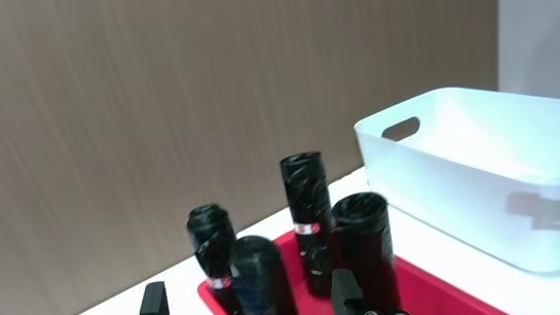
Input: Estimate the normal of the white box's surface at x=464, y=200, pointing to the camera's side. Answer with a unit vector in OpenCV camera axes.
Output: x=-0.84, y=0.42, z=-0.35
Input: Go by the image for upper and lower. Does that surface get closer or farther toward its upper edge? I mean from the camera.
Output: Closer
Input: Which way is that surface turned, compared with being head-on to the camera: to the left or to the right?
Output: To the left
